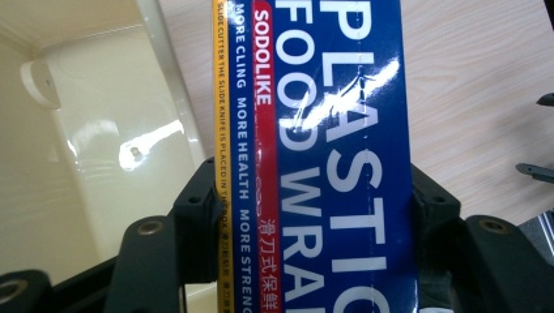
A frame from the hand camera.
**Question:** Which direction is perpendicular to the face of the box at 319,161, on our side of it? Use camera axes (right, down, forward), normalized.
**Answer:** (0.04, -0.08, -1.00)

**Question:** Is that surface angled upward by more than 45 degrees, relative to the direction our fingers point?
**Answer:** nope

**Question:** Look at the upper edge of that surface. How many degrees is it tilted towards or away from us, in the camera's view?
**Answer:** away by 4 degrees

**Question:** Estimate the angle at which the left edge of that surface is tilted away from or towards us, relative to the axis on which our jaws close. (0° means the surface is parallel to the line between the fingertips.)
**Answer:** towards by 2 degrees

